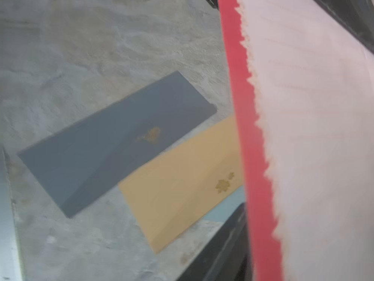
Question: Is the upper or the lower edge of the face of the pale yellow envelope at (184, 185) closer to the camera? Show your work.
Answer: Normal (right, down, forward): (-0.02, -0.43, -0.90)
Result: Lower

